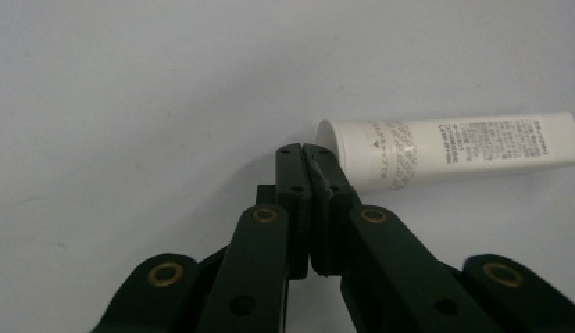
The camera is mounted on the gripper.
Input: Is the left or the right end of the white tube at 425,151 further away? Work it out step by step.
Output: Ends: right 574,140; left 317,158
Axis, left to right (right, down, forward): (0.99, -0.07, 0.15)
Result: the right end
